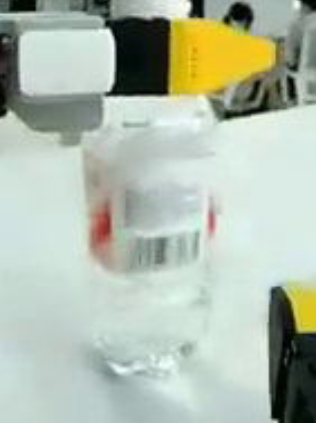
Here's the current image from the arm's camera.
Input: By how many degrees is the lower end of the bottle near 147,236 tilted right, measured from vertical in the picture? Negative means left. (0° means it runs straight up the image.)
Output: -2
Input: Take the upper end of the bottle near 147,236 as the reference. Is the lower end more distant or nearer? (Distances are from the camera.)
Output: more distant
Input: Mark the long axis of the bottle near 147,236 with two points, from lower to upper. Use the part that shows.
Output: 141,376 and 152,95
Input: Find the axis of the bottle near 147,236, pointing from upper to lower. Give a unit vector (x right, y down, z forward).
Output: [-0.04, 0.90, 0.43]
